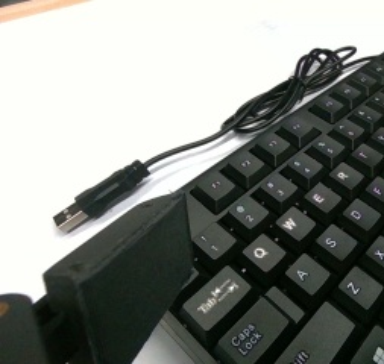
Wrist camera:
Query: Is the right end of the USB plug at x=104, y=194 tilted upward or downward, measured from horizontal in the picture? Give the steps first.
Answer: Ends: right x=144, y=165; left x=59, y=227
Result: upward
